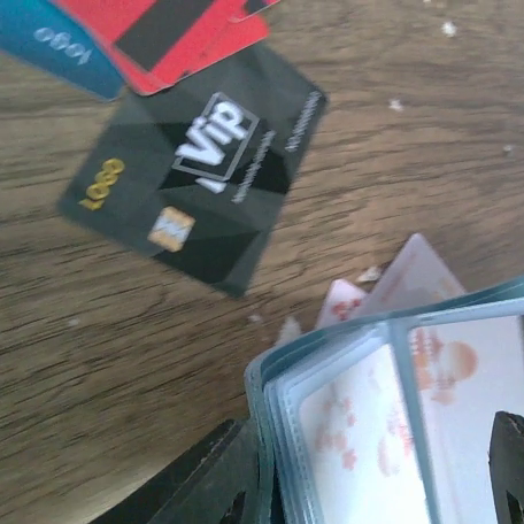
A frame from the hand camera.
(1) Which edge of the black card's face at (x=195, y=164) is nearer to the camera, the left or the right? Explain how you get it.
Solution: Normal (right, down, forward): (0.39, -0.17, -0.91)
Result: left
